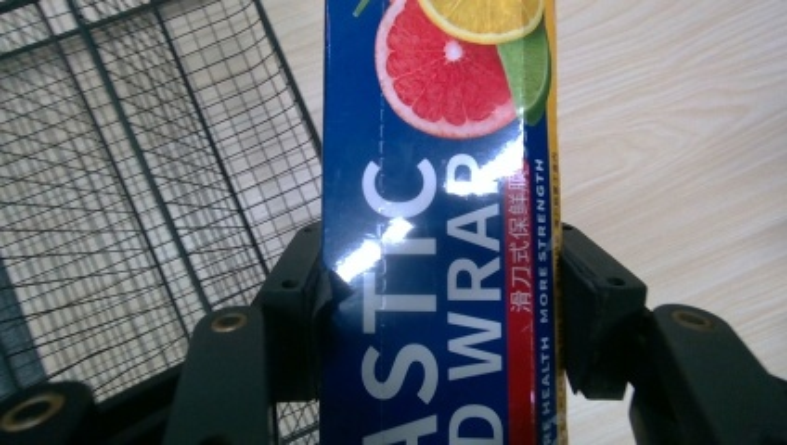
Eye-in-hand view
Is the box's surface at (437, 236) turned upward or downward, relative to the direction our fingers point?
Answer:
up
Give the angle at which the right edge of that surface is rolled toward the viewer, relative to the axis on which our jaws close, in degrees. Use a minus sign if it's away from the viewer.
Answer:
0
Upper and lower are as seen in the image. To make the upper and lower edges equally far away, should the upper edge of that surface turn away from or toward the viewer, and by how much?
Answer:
turn it 3° toward the viewer
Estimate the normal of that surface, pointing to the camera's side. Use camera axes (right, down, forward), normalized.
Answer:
(0.00, -0.09, -1.00)
